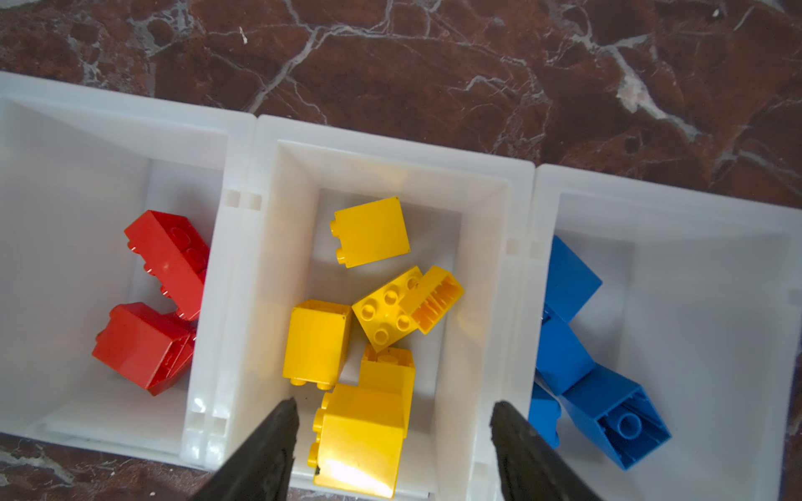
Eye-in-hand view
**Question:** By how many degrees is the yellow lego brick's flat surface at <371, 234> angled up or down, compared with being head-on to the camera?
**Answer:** Up by 4°.

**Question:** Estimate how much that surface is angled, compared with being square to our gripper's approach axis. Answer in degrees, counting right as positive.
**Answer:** -2

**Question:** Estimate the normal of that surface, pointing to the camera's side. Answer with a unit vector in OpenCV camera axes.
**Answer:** (0.01, -0.01, -1.00)

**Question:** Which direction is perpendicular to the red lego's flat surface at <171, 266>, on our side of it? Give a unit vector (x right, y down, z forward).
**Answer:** (0.02, -0.01, -1.00)

